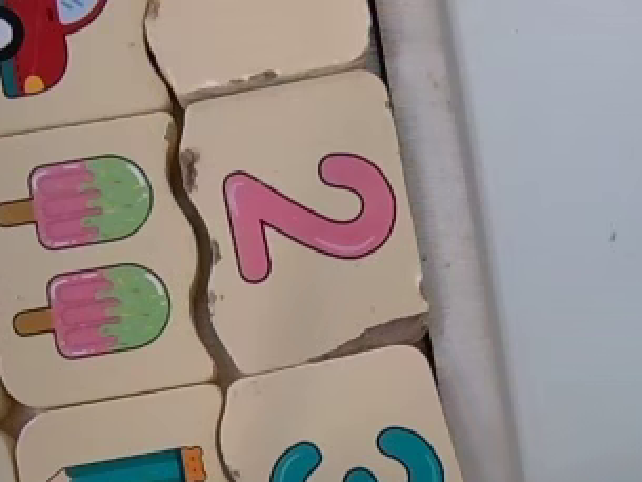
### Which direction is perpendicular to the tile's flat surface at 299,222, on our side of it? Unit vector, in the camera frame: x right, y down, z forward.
x=0.08, y=-0.26, z=-0.96

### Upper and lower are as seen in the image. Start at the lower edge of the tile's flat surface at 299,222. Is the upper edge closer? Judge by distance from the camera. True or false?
false

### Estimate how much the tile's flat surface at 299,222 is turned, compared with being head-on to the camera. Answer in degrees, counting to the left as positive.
-3

